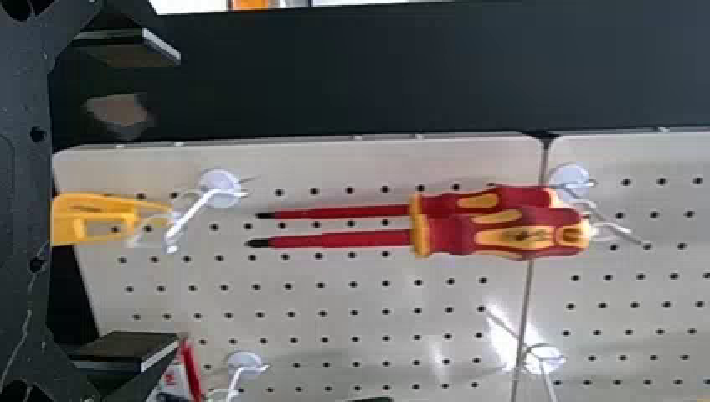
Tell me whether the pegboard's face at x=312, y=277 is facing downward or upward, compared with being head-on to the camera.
Down
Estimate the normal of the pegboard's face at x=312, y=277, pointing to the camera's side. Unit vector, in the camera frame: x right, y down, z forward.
[0.00, 0.29, -0.96]
